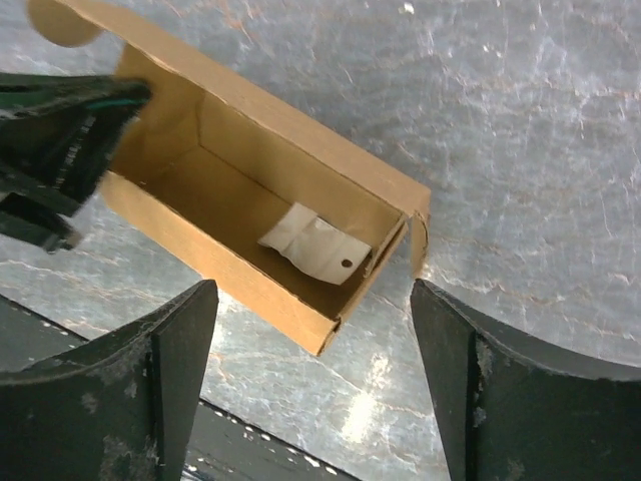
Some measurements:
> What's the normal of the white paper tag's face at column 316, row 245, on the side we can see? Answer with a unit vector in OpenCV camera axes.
x=0.20, y=-0.56, z=-0.80
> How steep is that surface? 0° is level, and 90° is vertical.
42°
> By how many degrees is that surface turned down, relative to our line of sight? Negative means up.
-34
